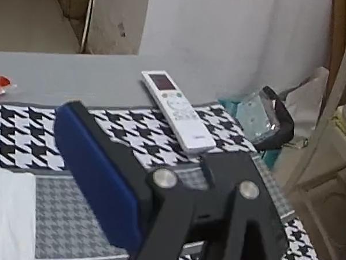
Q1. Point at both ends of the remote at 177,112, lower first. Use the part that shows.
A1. 201,159 and 149,66

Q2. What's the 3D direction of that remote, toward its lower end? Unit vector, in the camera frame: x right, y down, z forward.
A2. [0.36, 0.62, -0.70]

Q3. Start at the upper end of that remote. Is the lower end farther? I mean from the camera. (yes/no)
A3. No.

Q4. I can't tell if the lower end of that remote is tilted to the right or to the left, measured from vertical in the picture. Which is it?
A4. Right.

